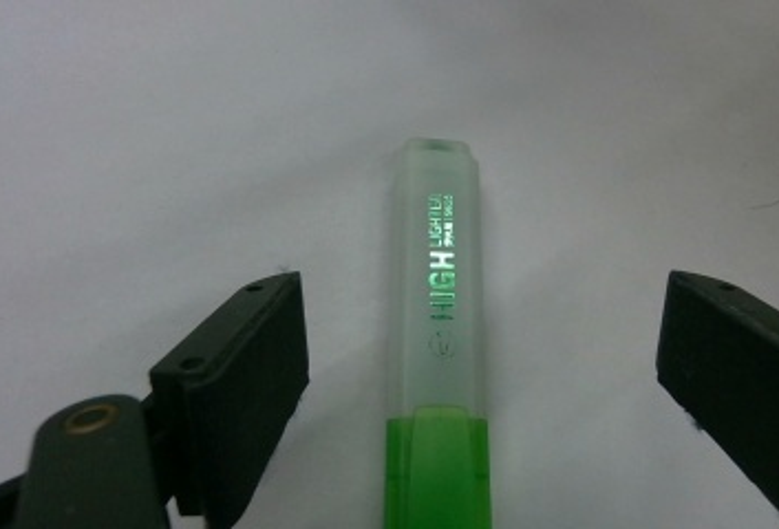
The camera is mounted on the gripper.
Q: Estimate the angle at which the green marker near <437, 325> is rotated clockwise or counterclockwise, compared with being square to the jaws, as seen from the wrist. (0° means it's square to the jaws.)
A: 0°
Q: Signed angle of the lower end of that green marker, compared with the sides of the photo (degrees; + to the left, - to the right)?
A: 0
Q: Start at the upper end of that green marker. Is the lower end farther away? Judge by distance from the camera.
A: no
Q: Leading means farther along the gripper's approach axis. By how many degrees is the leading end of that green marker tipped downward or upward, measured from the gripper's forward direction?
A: upward by 48°
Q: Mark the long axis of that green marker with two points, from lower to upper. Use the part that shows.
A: <436, 528> and <438, 139>
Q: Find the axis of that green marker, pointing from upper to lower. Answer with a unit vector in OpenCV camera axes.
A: [-0.05, 0.91, -0.41]
